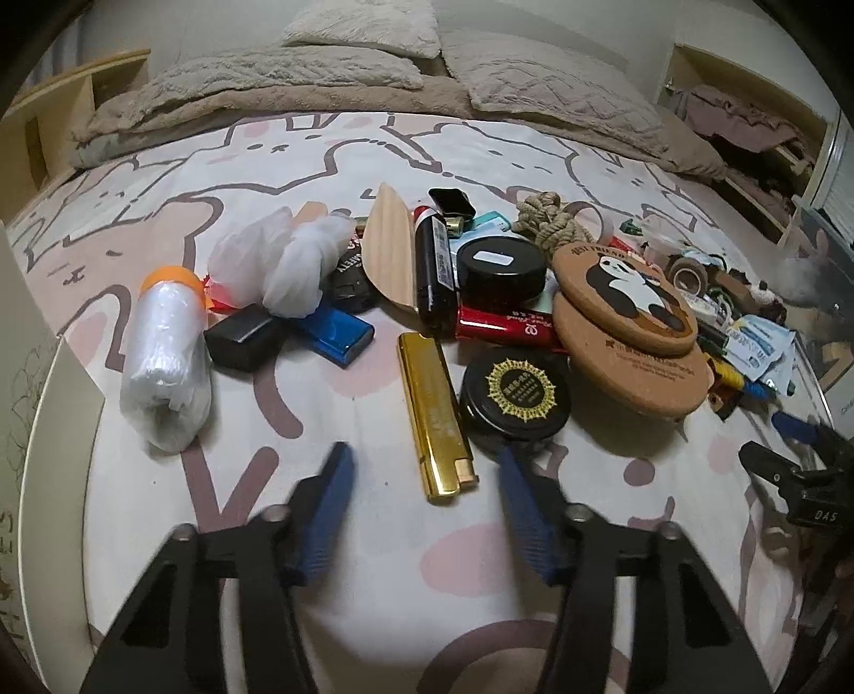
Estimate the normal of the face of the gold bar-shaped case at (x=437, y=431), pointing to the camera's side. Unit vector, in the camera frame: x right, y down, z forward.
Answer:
[0.11, -0.66, -0.74]
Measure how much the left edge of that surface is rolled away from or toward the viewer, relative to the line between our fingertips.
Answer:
Toward the viewer by 5°.
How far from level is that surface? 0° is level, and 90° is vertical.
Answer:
2°.
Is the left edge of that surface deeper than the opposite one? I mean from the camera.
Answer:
No.
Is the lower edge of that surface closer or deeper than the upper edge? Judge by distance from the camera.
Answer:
Closer.
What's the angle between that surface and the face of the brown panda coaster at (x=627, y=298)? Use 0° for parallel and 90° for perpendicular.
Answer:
4°.
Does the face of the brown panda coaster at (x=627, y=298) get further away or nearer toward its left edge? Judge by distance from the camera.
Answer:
Nearer.
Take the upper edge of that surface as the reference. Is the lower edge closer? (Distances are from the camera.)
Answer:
Yes.
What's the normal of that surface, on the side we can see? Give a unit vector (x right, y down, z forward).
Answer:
[0.08, -0.71, -0.70]
